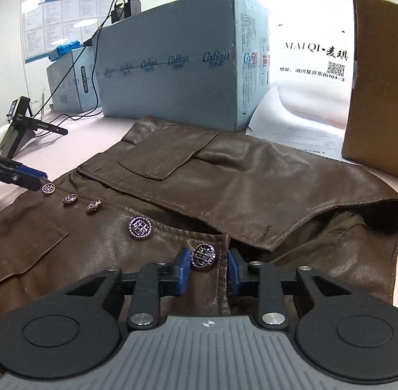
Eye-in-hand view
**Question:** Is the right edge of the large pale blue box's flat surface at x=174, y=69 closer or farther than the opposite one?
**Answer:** closer

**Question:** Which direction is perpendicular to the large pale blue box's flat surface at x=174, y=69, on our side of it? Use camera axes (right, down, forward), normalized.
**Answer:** [-0.58, 0.51, -0.64]

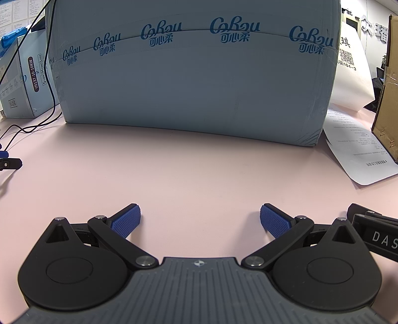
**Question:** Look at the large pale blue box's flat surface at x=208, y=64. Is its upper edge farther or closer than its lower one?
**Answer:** closer

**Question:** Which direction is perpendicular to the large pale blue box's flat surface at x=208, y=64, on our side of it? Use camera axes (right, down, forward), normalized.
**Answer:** [-0.25, 0.61, -0.75]

